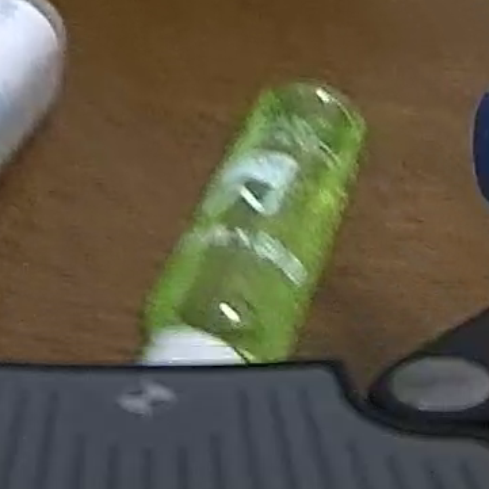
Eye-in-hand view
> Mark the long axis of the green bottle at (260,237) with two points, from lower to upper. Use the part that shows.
(190,384) and (326,86)
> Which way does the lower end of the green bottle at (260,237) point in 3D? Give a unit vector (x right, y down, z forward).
[-0.31, 0.67, -0.68]
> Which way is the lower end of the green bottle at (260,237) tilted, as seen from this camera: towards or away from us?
towards us
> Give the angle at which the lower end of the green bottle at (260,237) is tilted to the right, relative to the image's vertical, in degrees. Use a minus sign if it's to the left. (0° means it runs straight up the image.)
-25
